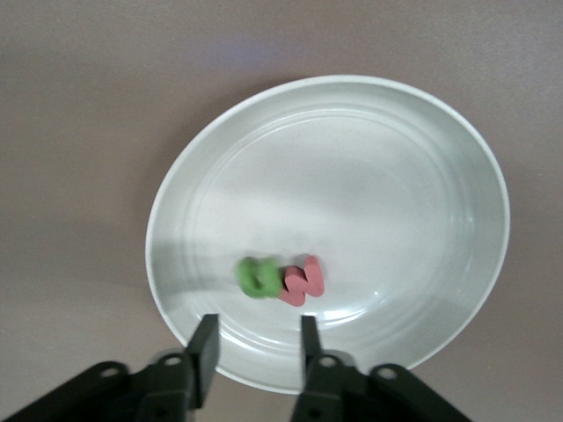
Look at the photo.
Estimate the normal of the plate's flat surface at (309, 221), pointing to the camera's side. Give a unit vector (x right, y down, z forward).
x=0.08, y=0.40, z=-0.91
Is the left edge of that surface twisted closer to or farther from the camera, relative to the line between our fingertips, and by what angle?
closer by 4 degrees
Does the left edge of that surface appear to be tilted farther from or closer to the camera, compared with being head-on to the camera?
closer
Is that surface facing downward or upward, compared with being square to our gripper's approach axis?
down
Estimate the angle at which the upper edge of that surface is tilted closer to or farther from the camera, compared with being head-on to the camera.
closer by 26 degrees
